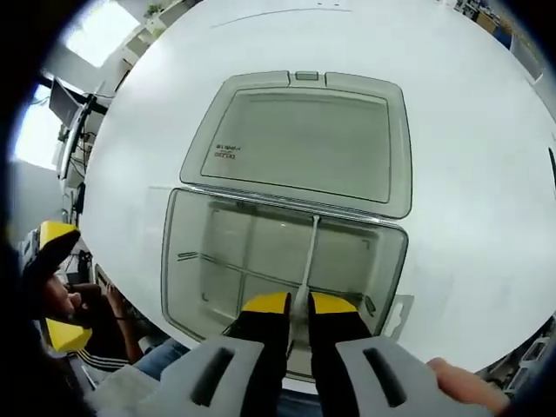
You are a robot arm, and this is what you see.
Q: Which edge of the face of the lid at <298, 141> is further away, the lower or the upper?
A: upper
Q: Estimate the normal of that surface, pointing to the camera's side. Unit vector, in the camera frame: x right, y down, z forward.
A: [-0.19, -0.17, -0.97]
